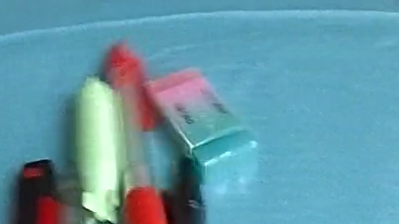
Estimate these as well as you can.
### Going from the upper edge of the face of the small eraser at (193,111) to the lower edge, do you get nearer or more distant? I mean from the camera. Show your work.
Normal (right, down, forward): x=-0.08, y=-0.76, z=-0.65
Result: Nearer

